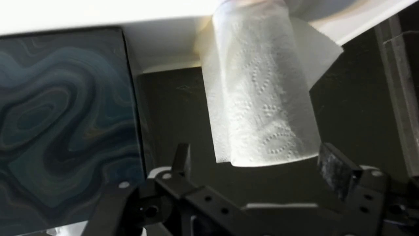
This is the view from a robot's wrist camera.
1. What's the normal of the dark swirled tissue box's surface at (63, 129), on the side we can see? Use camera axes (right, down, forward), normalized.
[0.11, -0.14, -0.98]
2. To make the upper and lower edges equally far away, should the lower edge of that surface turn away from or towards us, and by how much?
Turn it 6° away from us
